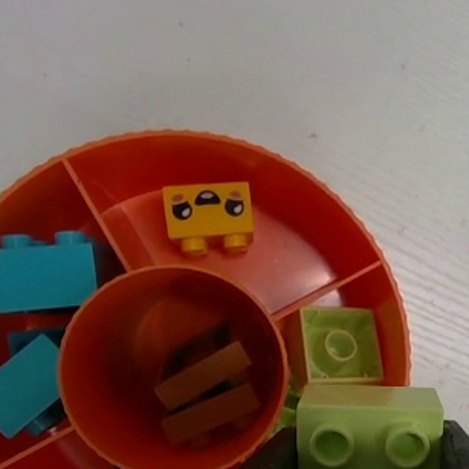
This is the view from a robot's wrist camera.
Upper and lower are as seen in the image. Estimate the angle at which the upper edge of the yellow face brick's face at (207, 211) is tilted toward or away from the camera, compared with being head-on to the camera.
Away from the camera by 5°
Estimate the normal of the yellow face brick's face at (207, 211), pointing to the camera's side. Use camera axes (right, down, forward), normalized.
[0.02, -0.06, -1.00]
